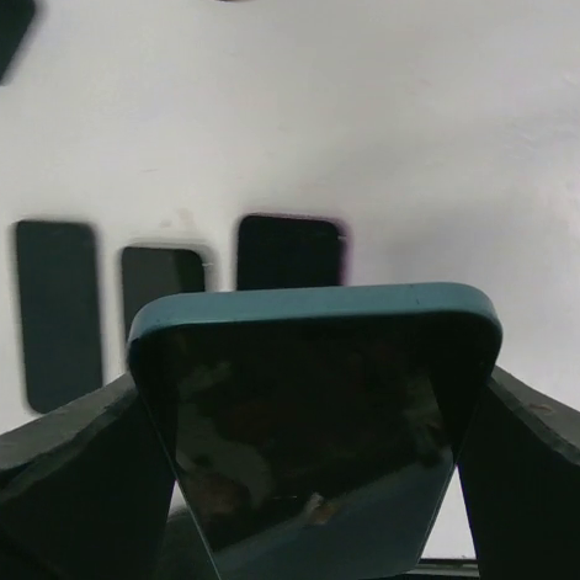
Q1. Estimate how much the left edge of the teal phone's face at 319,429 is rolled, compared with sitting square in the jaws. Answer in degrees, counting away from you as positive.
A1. -4

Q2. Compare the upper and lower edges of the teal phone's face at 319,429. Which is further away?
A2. lower

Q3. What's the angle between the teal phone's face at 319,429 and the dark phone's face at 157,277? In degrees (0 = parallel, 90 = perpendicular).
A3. 37 degrees

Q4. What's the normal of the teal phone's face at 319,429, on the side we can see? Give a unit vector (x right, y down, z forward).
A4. (0.02, 0.61, -0.79)

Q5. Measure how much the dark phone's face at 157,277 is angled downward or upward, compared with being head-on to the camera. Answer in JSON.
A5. {"direction": "down", "degrees": 8}

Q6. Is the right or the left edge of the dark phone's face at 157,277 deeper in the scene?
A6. left

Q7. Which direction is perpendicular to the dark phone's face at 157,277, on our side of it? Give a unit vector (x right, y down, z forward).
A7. (-0.40, 0.14, -0.91)

